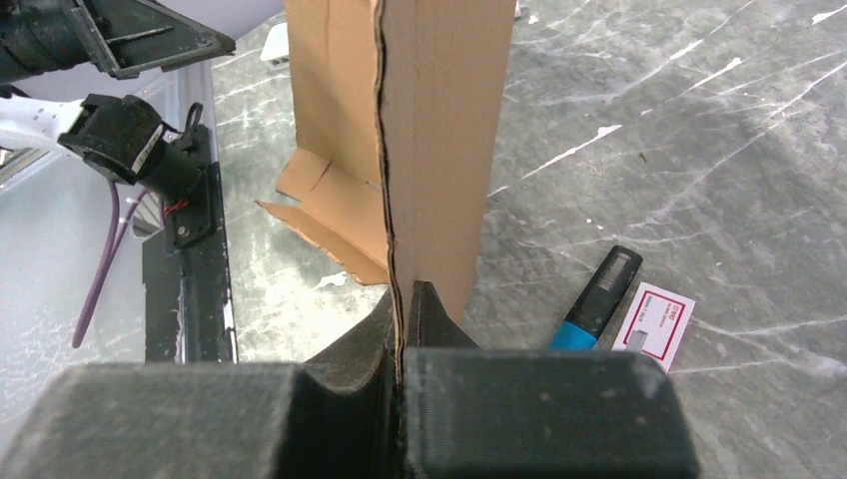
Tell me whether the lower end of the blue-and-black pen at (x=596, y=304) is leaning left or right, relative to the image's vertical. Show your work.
Ends: lower (x=563, y=357); upper (x=630, y=250)
Result: left

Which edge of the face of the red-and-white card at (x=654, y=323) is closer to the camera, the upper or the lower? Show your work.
Normal (right, down, forward): [-0.39, -0.41, -0.82]
Result: lower

